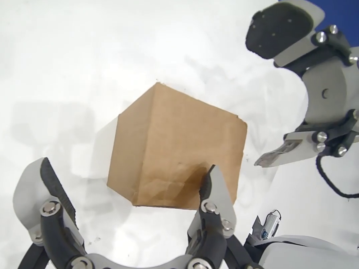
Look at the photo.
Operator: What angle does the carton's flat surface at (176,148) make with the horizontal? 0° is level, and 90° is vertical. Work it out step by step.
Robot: Normal (right, down, forward): [0.61, -0.09, -0.79]
Up: [0.61, -0.12, -0.78]
Result: 2 degrees
